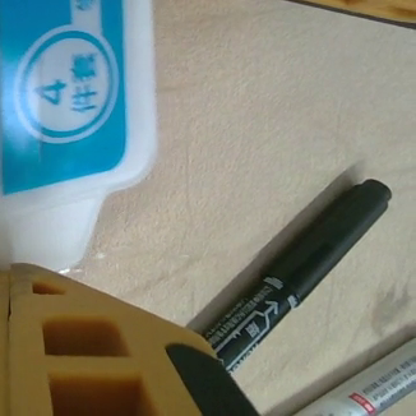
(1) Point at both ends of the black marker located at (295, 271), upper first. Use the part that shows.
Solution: (381, 182) and (213, 354)
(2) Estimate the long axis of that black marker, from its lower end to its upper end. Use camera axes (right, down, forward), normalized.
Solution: [0.63, -0.57, 0.52]
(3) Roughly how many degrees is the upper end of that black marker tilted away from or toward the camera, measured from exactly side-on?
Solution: 34 degrees away
